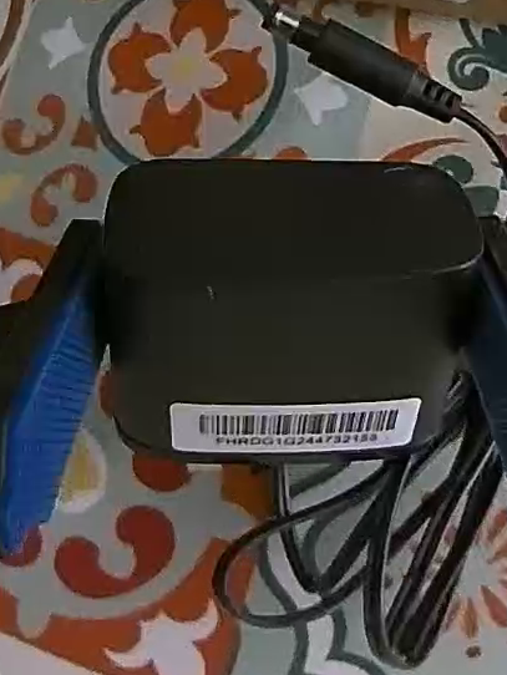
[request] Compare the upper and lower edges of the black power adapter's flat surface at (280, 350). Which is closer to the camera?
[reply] upper
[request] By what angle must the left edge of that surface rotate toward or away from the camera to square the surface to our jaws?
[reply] 0 deg
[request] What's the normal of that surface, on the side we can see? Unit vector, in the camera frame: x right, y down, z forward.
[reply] (-0.03, 0.53, -0.85)
